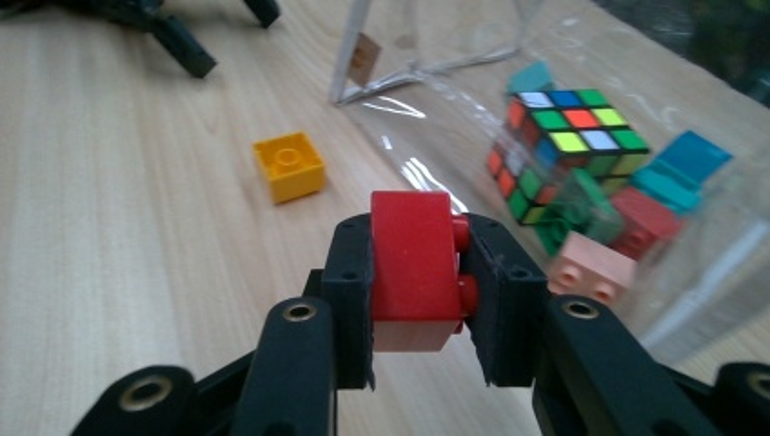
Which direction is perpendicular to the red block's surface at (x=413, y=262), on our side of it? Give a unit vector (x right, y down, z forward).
[0.02, -0.57, -0.82]
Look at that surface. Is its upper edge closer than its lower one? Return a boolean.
False
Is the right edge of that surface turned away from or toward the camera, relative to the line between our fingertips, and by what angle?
1 degree away.
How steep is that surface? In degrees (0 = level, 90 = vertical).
7 degrees.
